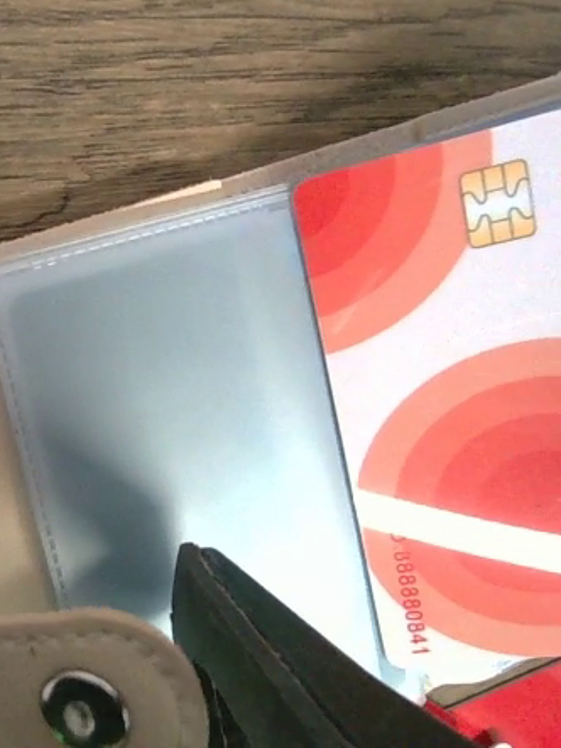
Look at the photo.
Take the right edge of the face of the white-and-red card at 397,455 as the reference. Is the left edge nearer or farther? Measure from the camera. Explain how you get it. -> Normal (right, down, forward): x=0.11, y=0.23, z=-0.97
Result: Nearer
